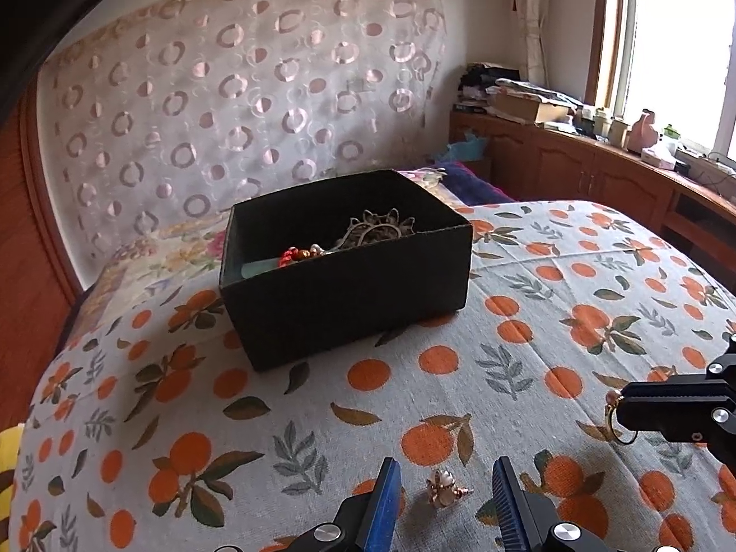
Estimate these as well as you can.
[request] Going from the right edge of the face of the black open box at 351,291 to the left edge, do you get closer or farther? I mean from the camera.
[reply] Closer
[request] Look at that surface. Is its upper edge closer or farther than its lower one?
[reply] Closer
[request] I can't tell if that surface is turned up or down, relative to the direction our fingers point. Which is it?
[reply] Down
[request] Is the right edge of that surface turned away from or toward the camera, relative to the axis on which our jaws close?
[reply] Away
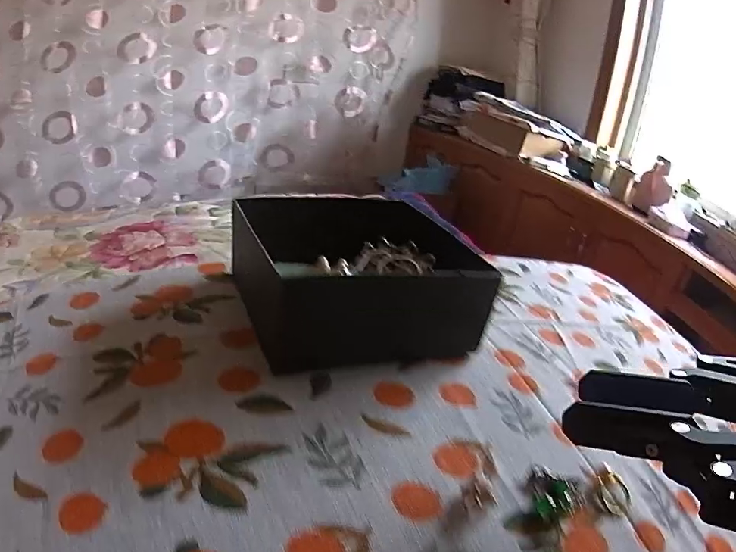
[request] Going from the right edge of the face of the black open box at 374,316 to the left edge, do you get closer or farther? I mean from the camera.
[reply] Closer
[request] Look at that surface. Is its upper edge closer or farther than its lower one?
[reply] Closer
